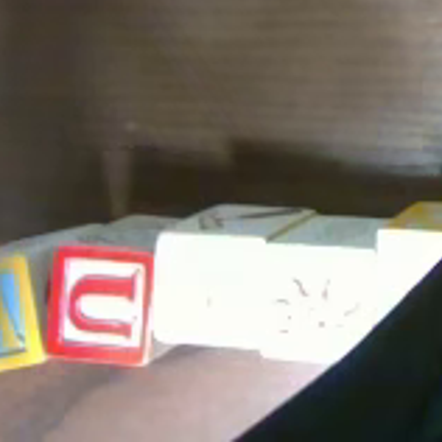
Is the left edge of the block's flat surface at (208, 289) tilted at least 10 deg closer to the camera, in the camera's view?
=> no
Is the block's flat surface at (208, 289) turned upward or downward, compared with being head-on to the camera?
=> down
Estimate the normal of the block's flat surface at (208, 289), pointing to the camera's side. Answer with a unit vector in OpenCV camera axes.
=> [-0.50, 0.19, -0.85]
